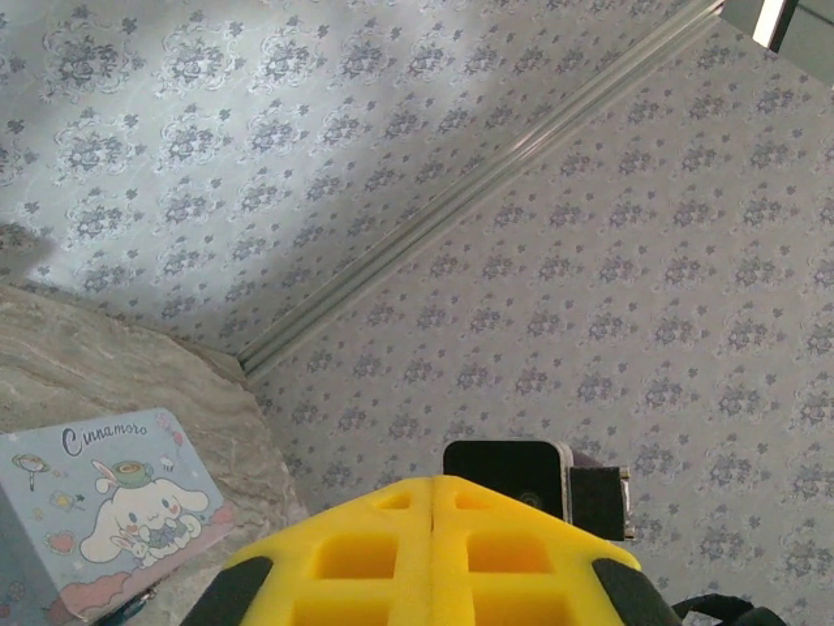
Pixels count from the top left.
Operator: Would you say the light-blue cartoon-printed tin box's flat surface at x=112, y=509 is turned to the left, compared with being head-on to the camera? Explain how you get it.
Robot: Normal (right, down, forward): x=0.80, y=-0.59, z=-0.12
Result: No
